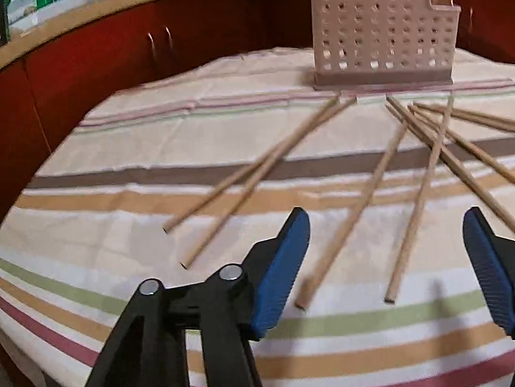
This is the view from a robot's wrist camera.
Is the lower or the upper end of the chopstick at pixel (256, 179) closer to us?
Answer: The lower end.
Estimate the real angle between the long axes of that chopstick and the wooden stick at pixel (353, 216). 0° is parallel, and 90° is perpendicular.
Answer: 4°.
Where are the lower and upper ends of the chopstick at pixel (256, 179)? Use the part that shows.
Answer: (183, 267) and (337, 94)
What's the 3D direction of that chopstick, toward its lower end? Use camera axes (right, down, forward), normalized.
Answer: x=-0.56, y=0.64, z=-0.53
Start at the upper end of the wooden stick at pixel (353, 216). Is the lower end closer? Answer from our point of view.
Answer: Yes.
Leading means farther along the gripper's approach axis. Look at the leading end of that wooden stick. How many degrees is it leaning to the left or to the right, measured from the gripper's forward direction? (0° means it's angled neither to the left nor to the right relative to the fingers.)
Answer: To the right by 20°.
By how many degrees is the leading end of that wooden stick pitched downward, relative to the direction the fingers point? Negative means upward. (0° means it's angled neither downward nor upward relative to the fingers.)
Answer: -17
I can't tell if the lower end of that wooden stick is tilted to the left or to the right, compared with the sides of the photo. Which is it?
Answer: To the left.
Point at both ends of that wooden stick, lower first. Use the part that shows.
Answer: (299, 308) and (407, 123)
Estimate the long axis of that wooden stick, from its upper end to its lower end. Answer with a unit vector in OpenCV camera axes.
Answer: x=-0.61, y=0.62, z=-0.49
